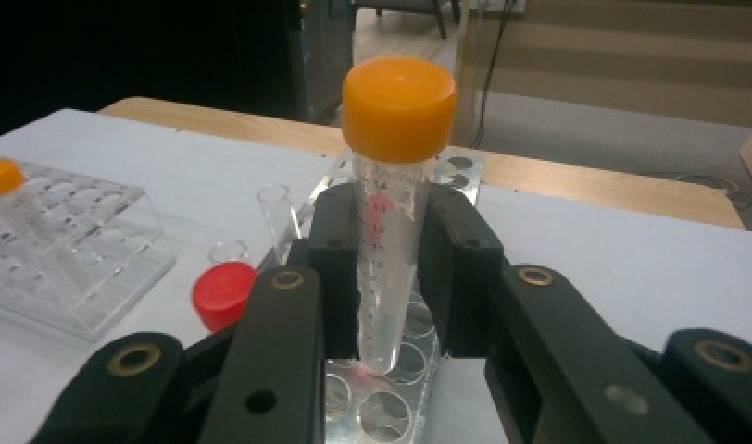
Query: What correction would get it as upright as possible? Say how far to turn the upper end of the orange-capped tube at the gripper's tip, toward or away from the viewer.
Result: Turn it away from the viewer by 7°.
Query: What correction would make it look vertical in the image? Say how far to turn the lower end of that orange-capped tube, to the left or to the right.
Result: Turn it to the right by 4°.
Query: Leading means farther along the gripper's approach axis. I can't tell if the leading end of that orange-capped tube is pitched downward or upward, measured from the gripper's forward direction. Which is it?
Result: Downward.
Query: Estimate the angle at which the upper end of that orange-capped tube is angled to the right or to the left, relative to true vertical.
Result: To the right by 2°.
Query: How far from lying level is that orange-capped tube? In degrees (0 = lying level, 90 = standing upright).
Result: 83°.
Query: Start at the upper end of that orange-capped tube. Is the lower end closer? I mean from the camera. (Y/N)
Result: N
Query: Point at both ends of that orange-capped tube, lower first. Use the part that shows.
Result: [377, 373] and [402, 57]
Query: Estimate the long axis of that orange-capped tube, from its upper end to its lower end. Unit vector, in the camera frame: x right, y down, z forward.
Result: [-0.03, 0.69, 0.73]
